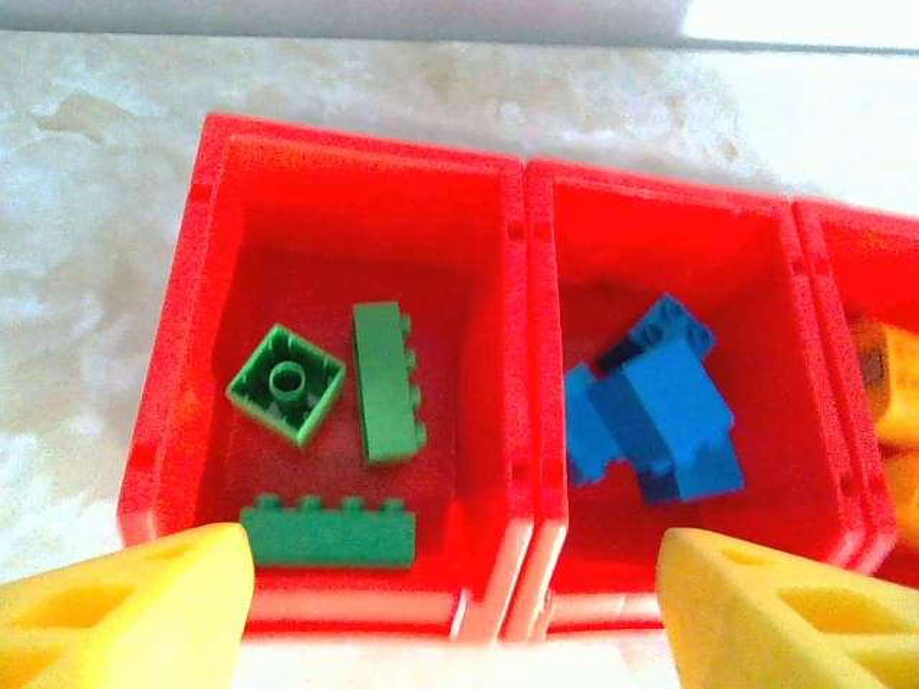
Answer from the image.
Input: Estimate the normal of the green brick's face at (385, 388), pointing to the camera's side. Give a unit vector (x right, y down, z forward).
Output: (0.18, -0.35, -0.92)
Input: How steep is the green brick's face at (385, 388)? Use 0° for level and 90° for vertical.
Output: 1 degree
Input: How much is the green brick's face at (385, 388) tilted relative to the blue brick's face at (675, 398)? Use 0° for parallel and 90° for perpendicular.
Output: 2 degrees
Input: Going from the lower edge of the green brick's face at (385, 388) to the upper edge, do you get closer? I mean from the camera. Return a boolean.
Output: false
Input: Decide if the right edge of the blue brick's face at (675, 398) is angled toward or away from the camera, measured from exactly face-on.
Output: away
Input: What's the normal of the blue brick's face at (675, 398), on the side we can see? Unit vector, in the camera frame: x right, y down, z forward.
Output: (0.20, -0.32, -0.93)
